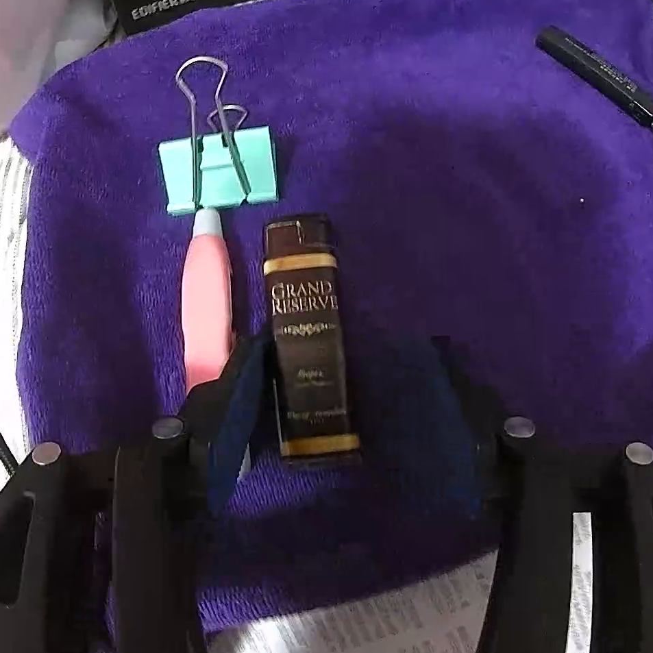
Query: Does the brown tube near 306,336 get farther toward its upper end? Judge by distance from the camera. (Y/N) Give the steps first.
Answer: Ends: upper 294,216; lower 322,456
Axis, lower to upper (right, down, forward): [-0.12, -0.96, 0.26]
Result: Y
